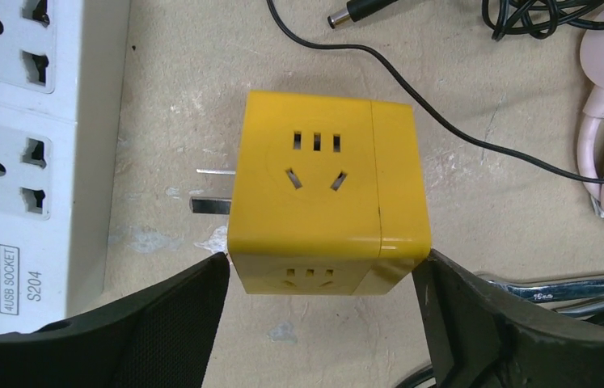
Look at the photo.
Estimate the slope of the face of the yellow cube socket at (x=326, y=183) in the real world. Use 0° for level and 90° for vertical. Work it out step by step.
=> Normal (right, down, forward): (0.05, -0.42, -0.90)
Up: (0.00, 0.36, -0.93)
Result: 46 degrees
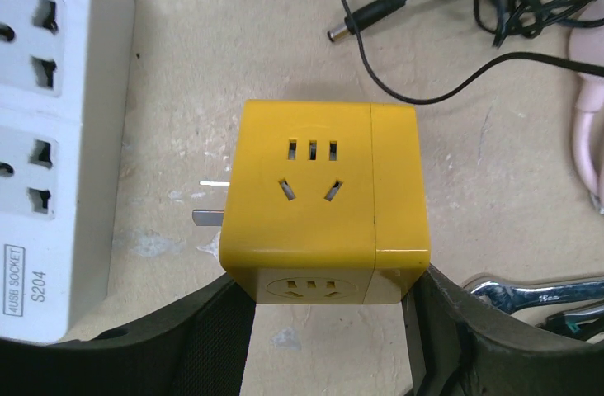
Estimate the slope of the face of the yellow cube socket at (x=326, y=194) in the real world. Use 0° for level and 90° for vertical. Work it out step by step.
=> Normal (right, down, forward): (-0.08, -0.39, -0.92)
Up: (-0.03, 0.31, -0.95)
Result: 41 degrees
